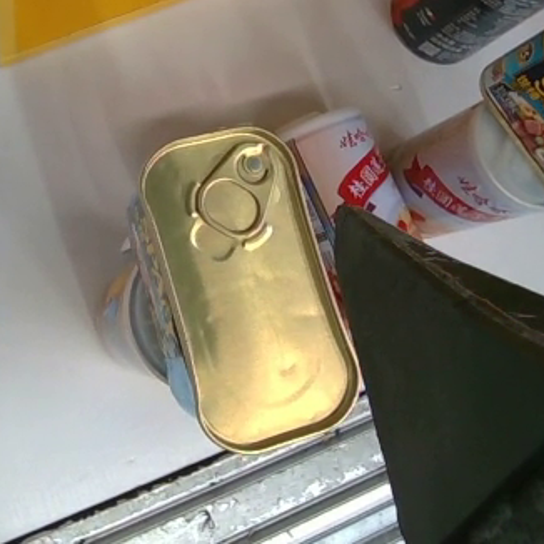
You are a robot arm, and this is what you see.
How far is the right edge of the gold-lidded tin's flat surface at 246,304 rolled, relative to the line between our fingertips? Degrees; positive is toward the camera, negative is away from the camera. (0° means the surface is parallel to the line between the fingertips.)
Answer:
-8
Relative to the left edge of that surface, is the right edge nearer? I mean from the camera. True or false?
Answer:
false
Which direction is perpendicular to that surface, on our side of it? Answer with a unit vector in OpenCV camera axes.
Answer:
x=0.31, y=-0.08, z=-0.95
